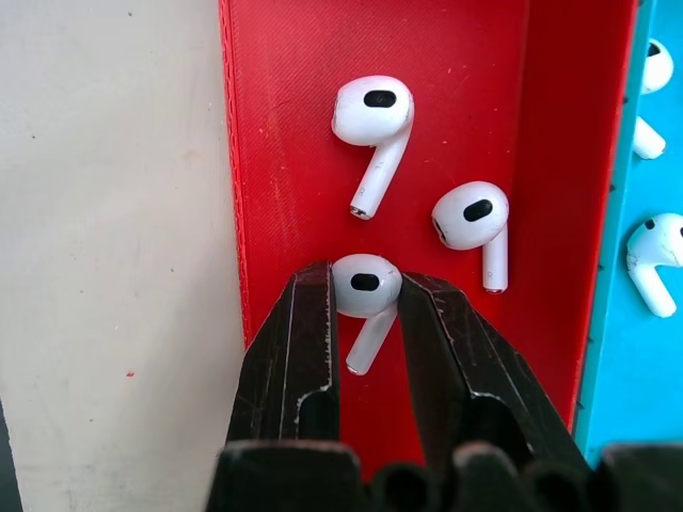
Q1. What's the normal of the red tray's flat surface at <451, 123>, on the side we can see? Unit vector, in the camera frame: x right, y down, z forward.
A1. (0.16, 0.24, -0.96)

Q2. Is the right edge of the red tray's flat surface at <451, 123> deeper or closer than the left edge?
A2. deeper

